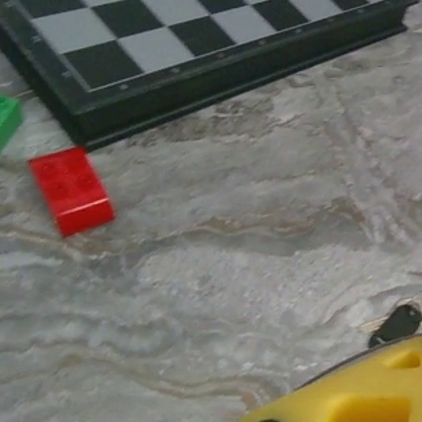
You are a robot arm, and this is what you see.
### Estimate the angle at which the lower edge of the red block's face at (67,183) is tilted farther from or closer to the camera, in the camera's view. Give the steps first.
Normal (right, down, forward): [0.07, -0.50, -0.86]
Result: closer to the camera by 33°

